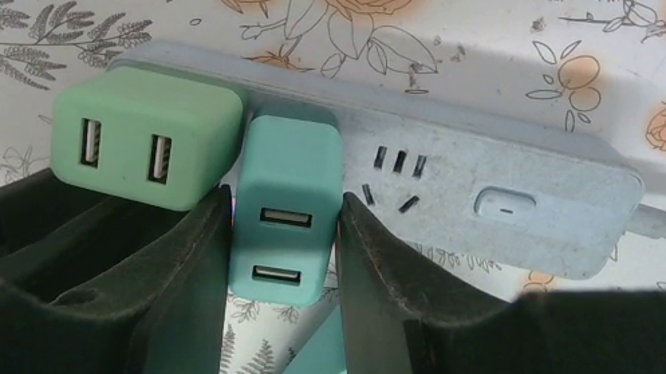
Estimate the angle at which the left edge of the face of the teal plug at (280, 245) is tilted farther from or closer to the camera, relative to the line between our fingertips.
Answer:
4 degrees farther
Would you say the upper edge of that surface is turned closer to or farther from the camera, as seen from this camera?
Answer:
Closer
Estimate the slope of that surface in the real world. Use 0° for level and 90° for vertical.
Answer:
5 degrees
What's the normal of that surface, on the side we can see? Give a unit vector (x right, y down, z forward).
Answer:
(-0.01, 0.48, -0.88)
